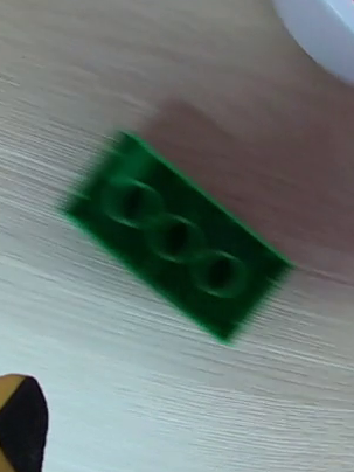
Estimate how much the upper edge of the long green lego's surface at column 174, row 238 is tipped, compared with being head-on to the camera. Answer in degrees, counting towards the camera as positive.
6
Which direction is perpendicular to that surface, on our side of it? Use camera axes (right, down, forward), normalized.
(0.00, 0.11, -0.99)
